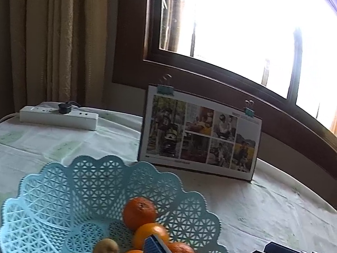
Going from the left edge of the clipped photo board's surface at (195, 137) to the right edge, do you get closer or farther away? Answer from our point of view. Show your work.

Normal (right, down, forward): x=0.35, y=0.05, z=-0.94
Result: farther away

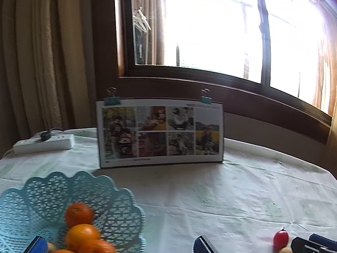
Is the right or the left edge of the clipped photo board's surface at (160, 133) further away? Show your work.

Normal (right, down, forward): x=0.32, y=-0.01, z=-0.95
Result: right

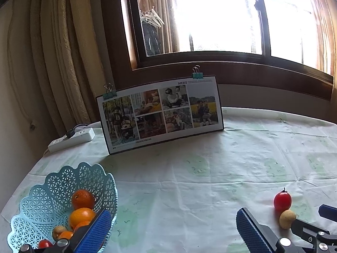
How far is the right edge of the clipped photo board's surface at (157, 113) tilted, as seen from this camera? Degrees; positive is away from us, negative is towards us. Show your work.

Normal (right, down, forward): x=0.14, y=0.08, z=-0.99
Result: 4

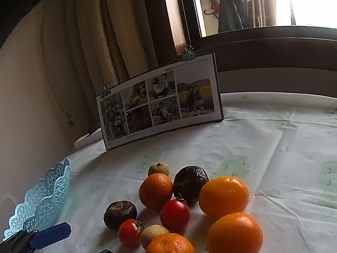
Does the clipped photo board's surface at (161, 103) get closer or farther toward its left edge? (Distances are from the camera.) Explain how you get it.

Normal (right, down, forward): x=-0.38, y=0.10, z=-0.92
Result: farther

